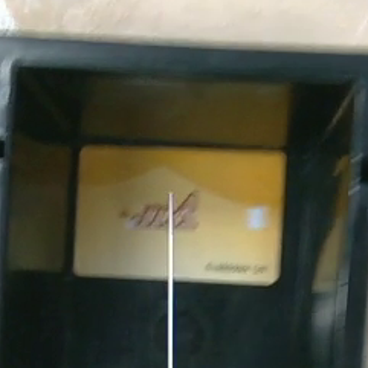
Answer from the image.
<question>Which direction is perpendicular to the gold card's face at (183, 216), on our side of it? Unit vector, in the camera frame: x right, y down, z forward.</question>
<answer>[-0.07, -0.17, -0.98]</answer>
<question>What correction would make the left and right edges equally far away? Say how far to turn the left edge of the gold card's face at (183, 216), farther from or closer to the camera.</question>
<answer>Turn it 4 deg closer to the camera</answer>
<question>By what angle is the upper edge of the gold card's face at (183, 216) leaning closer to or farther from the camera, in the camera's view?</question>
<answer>7 deg farther</answer>
